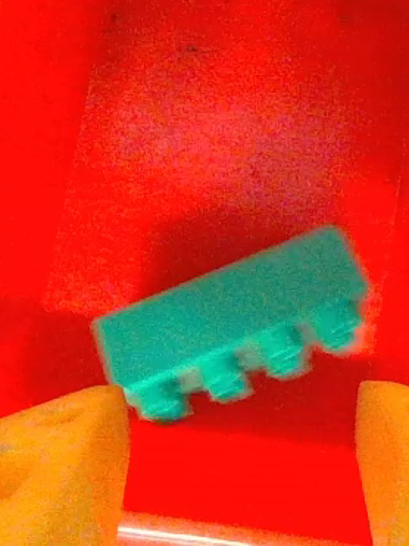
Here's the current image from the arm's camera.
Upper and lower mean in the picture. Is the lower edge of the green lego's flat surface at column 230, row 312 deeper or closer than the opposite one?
closer
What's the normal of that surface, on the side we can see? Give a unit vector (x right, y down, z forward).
(-0.12, -0.38, -0.92)
